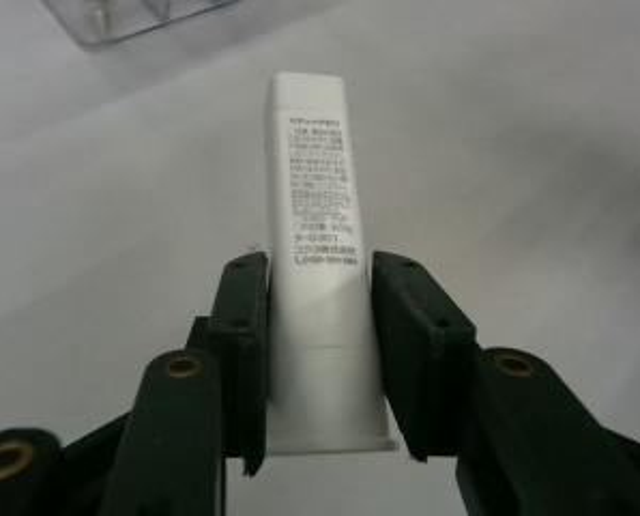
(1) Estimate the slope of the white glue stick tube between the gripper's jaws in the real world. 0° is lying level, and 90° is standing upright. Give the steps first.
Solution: Ends: upper (305, 71); lower (329, 450)
Axis, lower to upper (right, down, forward): [-0.06, -0.91, 0.40]
Up: [0.33, -0.40, -0.85]
Result: 0°
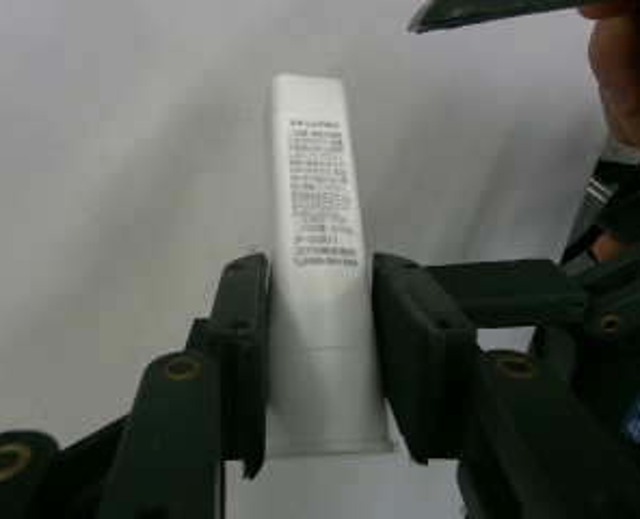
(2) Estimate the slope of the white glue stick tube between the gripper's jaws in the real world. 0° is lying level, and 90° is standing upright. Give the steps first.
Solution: Ends: lower (321, 454); upper (314, 73)
Axis, upper to lower (right, down, forward): [0.02, 0.95, -0.31]
Up: [0.36, -0.28, -0.89]
Result: 0°
